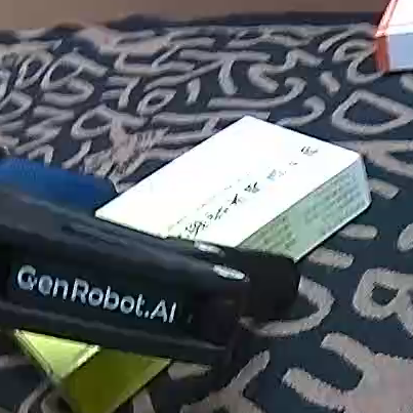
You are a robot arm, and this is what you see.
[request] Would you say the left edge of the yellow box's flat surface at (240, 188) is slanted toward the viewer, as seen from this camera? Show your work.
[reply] Normal (right, down, forward): [-0.30, -0.80, -0.52]
Result: no
